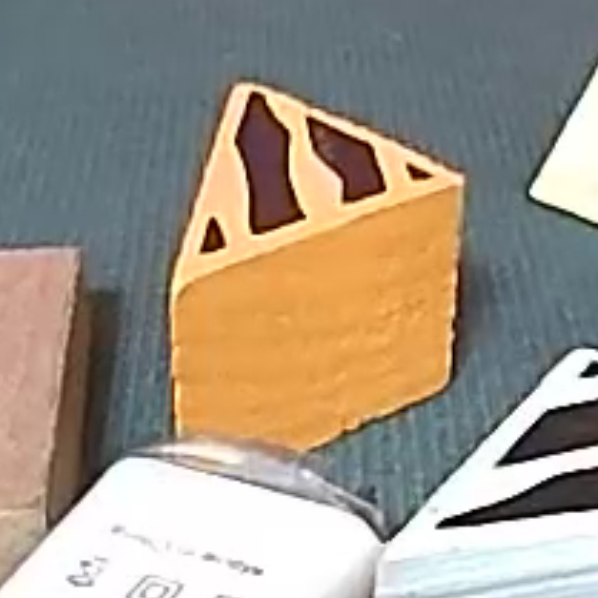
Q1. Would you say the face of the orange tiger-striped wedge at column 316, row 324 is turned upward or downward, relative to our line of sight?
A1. Downward

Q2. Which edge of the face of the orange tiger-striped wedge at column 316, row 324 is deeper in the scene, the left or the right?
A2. The right edge

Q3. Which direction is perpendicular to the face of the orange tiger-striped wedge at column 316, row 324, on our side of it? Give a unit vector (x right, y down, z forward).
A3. (0.65, 0.37, -0.67)

